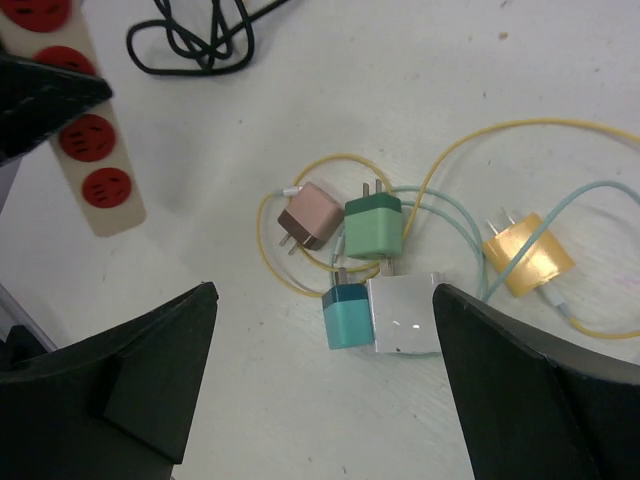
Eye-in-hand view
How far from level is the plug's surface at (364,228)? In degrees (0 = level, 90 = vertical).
18°.
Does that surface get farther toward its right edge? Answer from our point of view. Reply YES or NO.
NO
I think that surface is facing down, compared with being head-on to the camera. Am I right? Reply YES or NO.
NO
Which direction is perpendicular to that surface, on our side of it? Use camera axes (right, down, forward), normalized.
(-0.70, -0.15, -0.70)
